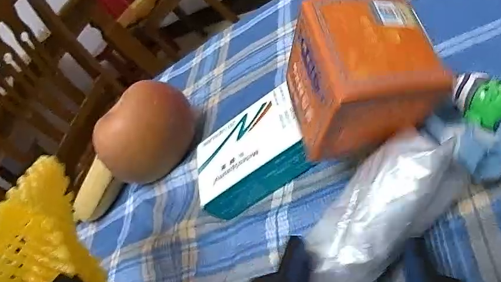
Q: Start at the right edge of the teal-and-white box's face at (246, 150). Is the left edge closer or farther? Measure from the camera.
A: Farther.
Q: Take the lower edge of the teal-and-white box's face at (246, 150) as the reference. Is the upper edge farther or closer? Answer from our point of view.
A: Farther.
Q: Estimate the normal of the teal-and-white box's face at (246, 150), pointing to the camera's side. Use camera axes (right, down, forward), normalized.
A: [-0.61, -0.54, -0.58]
